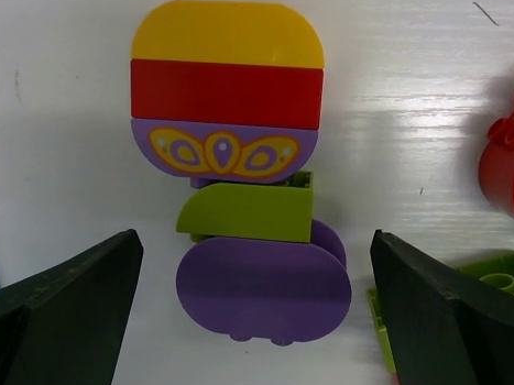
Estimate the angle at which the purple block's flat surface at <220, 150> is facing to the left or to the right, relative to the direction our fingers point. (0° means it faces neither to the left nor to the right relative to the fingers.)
7° left.

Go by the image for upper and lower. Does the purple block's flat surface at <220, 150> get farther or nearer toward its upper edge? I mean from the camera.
Nearer.

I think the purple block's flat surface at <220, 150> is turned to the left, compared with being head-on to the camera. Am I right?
Yes.

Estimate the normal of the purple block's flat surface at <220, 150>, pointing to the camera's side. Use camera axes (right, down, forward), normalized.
[-0.13, 0.29, -0.95]

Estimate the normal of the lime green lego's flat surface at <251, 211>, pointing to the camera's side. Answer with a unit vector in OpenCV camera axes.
[-0.14, 0.20, -0.97]

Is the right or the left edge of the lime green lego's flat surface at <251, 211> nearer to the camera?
Right.

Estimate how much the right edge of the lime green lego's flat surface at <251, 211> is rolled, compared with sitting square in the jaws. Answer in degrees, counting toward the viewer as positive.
6

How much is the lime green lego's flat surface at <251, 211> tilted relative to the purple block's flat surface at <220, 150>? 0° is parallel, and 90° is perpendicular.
5°.

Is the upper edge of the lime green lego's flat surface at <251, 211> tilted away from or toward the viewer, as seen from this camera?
Toward.

